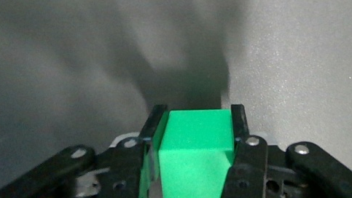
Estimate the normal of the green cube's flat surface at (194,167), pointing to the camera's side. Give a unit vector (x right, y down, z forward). x=-0.14, y=0.47, z=-0.87
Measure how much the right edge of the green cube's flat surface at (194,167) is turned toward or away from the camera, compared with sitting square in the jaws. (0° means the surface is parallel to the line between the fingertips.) toward the camera by 1 deg
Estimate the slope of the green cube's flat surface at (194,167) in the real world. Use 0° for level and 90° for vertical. 6 deg
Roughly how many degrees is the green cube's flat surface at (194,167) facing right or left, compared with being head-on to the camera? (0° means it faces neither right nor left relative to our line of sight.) left by 6 deg
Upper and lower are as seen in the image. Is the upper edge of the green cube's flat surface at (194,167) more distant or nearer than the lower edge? nearer
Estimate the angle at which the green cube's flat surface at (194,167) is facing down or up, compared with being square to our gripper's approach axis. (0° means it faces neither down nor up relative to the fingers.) down by 9 deg
